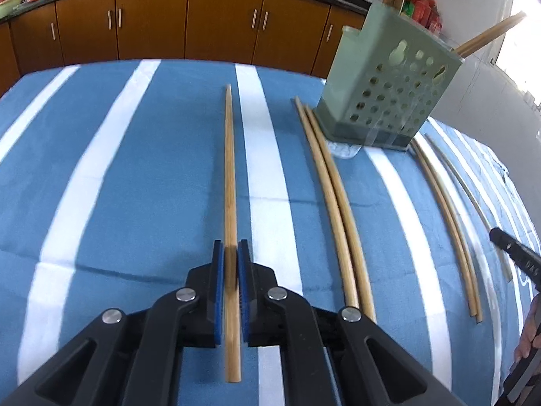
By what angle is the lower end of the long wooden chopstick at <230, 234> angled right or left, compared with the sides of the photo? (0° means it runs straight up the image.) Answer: 1° right.
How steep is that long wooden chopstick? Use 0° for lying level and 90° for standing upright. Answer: 2°.
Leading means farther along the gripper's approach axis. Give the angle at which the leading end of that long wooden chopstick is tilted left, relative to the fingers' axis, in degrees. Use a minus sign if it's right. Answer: 1
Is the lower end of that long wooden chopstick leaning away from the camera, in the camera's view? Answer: No.
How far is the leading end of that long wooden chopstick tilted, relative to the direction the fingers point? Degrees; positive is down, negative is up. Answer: -35
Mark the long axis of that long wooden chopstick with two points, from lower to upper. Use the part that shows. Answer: <233, 382> and <228, 84>
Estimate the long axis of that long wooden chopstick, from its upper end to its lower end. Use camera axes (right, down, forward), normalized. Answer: x=0.12, y=0.80, z=-0.59
